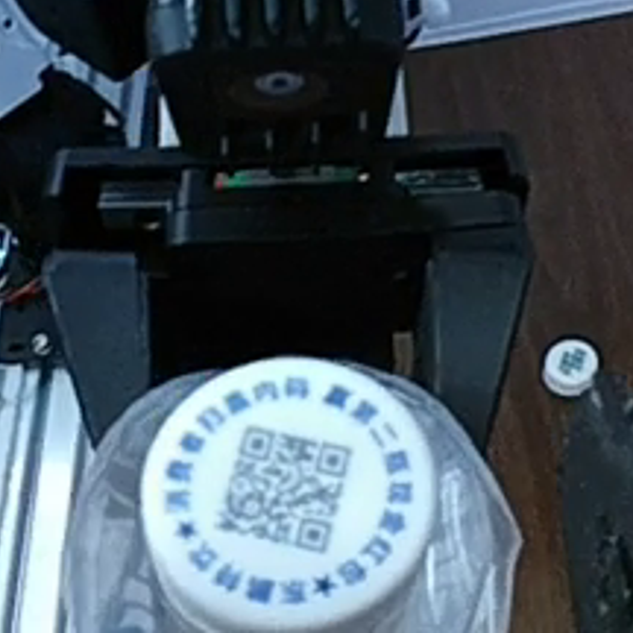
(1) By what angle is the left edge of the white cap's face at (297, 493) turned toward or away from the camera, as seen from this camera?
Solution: 6 degrees toward
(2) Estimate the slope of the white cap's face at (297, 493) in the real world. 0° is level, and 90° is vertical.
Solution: 22 degrees
